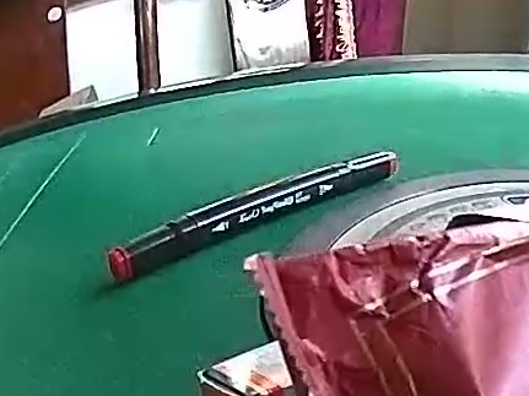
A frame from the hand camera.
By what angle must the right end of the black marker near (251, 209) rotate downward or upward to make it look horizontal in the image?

turn it 21 degrees down

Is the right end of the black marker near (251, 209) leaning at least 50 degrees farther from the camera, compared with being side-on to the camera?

no

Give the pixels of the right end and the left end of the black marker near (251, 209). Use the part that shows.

(399, 161) and (109, 271)

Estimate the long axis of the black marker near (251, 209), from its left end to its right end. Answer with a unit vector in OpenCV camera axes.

(0.84, -0.27, 0.48)

